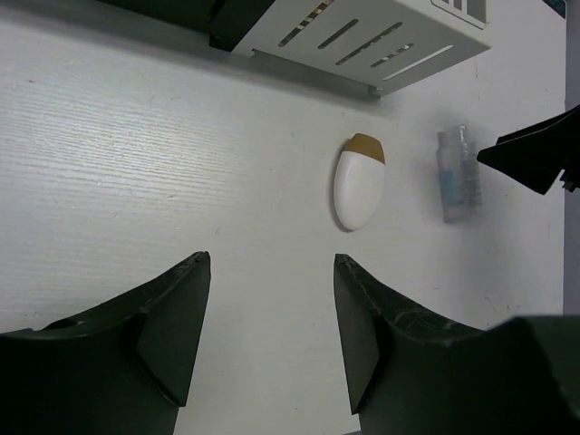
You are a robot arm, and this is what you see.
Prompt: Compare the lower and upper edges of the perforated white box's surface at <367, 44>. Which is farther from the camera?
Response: the lower edge

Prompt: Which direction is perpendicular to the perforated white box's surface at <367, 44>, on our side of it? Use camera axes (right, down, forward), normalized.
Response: (-0.01, 1.00, -0.06)

